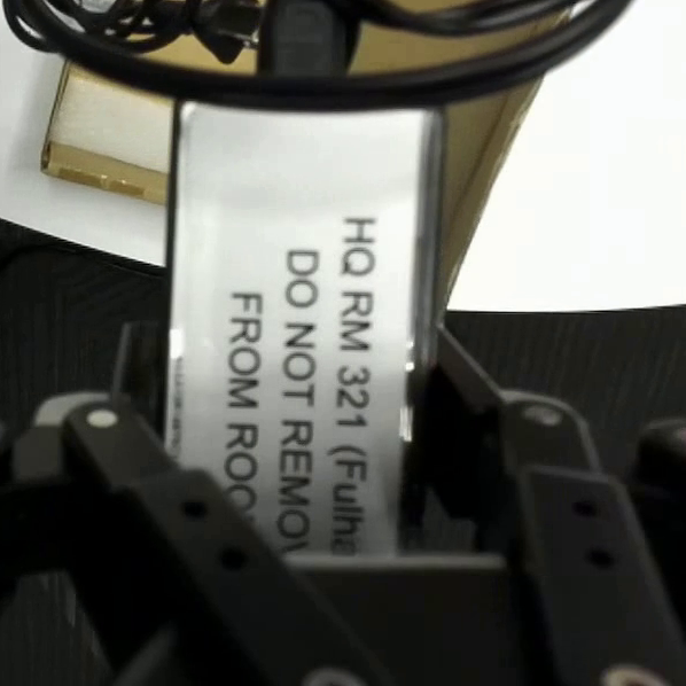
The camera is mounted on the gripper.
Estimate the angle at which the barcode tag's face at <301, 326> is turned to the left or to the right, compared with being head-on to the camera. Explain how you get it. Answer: Normal (right, down, forward): [0.17, 0.10, -0.98]
Result: 7 deg right
